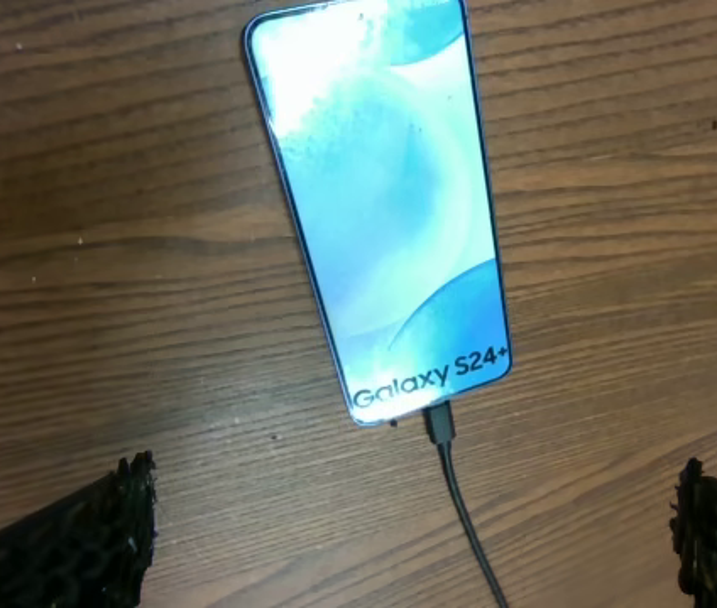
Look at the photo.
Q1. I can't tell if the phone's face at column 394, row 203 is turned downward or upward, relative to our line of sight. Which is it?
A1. down

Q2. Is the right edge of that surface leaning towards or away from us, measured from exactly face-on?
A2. away

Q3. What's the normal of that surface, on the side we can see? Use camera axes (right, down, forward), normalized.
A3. x=0.21, y=0.34, z=-0.92

